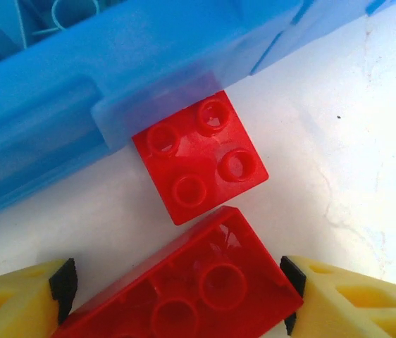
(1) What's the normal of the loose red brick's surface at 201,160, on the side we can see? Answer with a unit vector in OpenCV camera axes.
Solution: (0.06, -0.08, -1.00)
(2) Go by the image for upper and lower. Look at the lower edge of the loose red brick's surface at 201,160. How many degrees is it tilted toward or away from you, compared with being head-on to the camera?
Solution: Toward me by 6°
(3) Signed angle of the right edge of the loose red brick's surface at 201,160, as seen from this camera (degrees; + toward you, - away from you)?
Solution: -4
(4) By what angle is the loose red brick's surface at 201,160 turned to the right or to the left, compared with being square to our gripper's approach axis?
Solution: To the left by 2°
